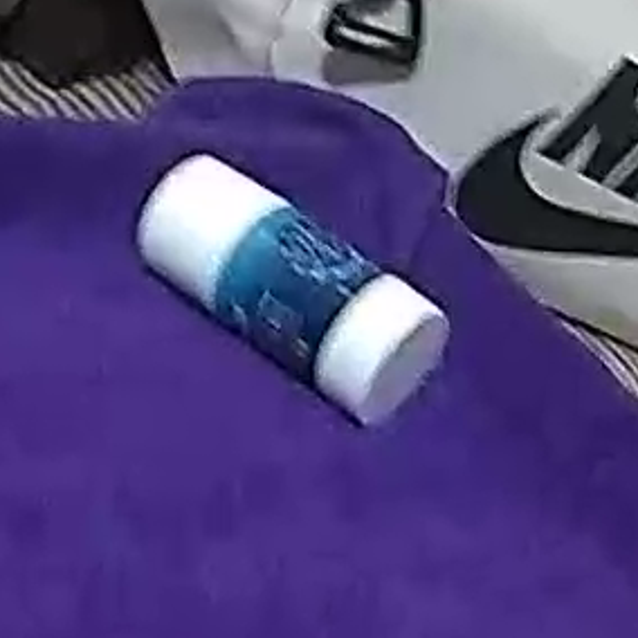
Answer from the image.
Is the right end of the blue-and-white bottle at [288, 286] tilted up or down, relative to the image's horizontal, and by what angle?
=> down by 39 degrees
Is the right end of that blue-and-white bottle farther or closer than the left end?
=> closer
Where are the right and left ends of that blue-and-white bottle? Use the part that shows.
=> [416, 393] and [155, 184]
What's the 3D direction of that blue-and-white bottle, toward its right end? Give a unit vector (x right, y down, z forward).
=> (0.72, 0.58, -0.36)
